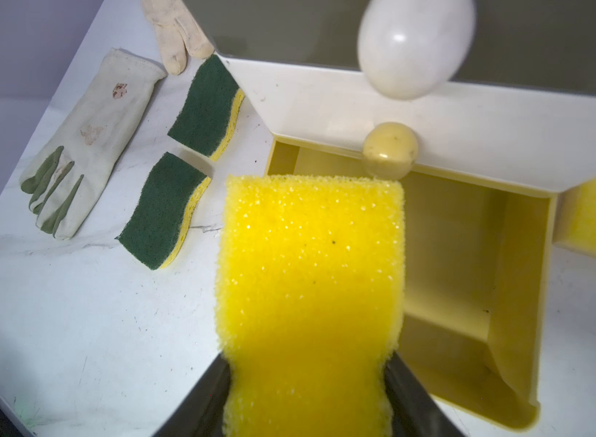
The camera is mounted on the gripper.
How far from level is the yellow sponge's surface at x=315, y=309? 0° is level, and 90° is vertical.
11°

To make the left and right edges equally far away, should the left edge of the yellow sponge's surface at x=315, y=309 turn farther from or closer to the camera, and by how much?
turn it 1° closer to the camera

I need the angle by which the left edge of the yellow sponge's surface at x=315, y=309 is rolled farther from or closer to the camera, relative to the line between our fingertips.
4° farther

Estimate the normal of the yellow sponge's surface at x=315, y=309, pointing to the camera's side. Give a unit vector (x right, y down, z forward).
x=-0.09, y=-0.27, z=-0.96

